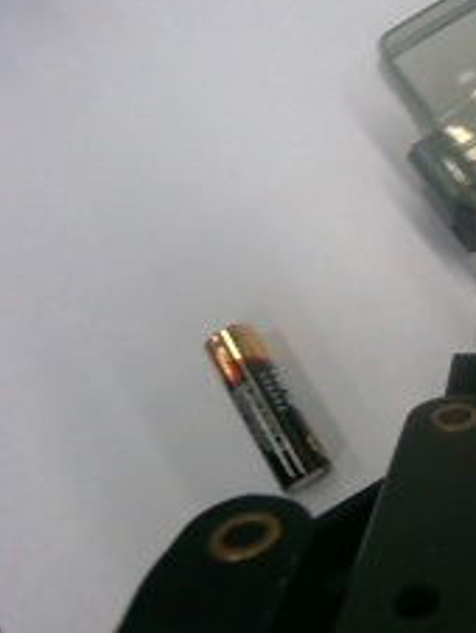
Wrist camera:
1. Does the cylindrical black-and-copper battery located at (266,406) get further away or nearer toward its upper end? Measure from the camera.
Further away
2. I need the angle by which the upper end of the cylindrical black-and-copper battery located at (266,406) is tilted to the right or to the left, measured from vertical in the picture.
Left by 29°
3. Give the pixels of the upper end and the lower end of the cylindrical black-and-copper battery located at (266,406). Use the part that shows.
(223,328) and (308,484)
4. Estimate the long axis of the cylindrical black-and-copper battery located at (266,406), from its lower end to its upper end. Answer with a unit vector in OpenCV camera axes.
[-0.41, -0.80, 0.44]
